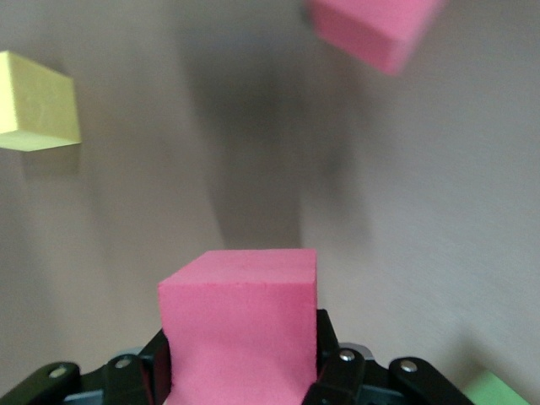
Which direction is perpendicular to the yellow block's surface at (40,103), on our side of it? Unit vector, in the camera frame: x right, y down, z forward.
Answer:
(0.98, -0.07, -0.21)
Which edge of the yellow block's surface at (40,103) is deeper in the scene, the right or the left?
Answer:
right
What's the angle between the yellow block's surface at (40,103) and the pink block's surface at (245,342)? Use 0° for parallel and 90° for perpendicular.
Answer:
85°
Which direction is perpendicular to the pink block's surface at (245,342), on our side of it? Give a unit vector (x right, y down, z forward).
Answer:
(-0.11, 0.11, -0.99)
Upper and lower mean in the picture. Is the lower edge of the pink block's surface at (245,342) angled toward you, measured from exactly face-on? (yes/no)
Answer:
no
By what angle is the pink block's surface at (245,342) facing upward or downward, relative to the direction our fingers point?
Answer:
0°
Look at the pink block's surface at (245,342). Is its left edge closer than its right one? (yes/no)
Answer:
no
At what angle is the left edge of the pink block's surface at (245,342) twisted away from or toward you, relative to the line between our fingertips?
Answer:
away by 6°
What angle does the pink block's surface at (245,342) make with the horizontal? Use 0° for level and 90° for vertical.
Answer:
11°
